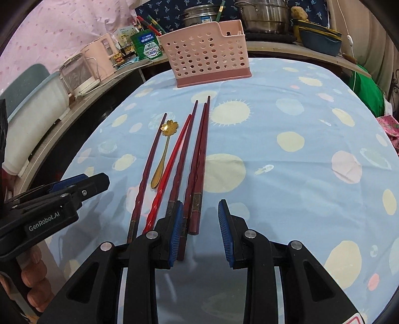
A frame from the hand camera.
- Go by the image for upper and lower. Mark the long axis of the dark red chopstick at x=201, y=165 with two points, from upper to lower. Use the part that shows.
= x=209, y=96 and x=192, y=235
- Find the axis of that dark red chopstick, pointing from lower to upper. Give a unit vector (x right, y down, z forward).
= x=0.10, y=-0.76, z=0.64
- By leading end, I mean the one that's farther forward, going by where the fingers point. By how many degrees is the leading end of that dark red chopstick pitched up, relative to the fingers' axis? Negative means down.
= 37
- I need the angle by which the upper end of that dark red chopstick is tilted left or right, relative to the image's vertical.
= 7 deg right
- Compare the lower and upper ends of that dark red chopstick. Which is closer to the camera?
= lower
